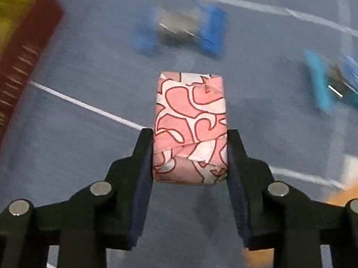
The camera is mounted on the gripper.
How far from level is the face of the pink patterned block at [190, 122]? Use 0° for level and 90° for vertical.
11 degrees

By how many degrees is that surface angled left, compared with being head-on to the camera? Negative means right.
-3

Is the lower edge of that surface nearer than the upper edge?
yes

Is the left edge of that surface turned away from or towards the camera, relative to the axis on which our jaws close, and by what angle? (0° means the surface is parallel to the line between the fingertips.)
2 degrees towards the camera

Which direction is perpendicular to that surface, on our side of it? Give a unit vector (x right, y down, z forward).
x=0.00, y=-0.37, z=-0.93

